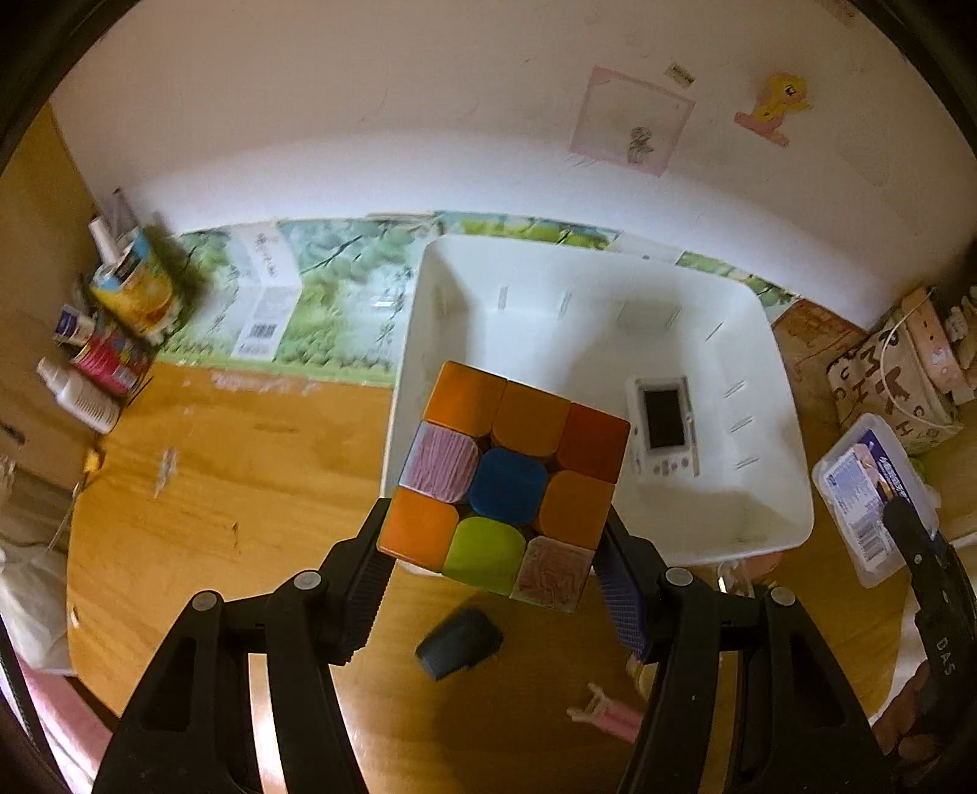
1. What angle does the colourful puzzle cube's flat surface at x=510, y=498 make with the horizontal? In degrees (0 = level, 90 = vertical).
13 degrees
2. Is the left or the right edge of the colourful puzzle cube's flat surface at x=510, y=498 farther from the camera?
The right edge
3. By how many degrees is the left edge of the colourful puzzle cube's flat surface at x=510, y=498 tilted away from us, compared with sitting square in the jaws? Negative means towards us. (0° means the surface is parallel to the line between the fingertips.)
-9
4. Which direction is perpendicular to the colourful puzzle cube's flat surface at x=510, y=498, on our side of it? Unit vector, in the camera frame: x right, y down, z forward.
x=0.16, y=-0.24, z=-0.96
